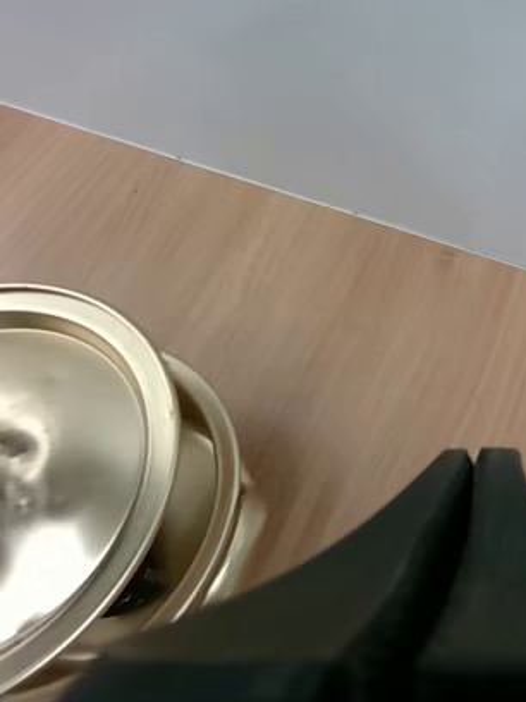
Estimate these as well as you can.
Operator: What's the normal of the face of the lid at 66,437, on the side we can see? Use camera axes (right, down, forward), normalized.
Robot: (-0.19, -0.20, -0.96)
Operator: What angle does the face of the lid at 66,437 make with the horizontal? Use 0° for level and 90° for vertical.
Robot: 15°
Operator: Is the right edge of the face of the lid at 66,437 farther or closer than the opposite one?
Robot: closer
